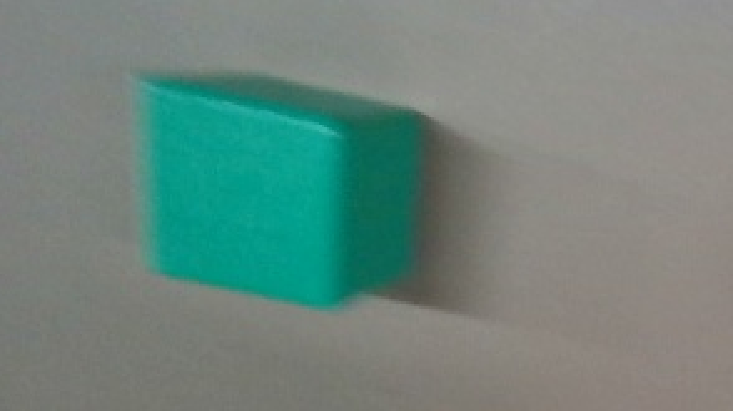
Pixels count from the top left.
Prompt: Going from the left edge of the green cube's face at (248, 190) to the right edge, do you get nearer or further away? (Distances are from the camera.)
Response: Nearer

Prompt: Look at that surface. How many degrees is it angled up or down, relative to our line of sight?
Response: Down by 10 degrees

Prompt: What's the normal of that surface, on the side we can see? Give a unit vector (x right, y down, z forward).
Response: x=-0.41, y=0.16, z=-0.90

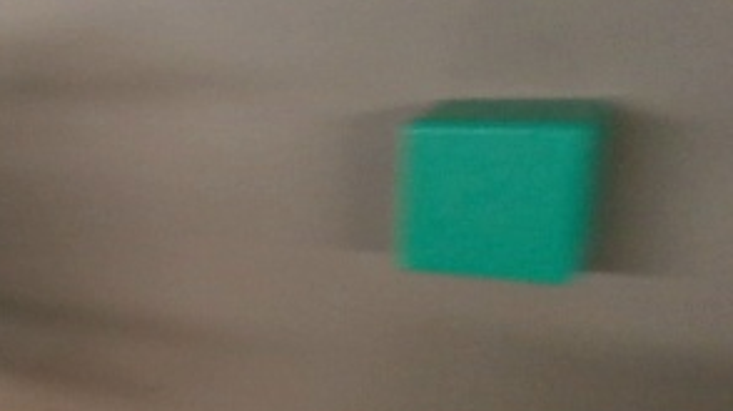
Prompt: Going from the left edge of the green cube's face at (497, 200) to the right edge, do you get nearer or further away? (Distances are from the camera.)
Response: Nearer

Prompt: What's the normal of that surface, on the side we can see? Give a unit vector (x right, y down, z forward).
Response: x=-0.25, y=0.21, z=-0.95

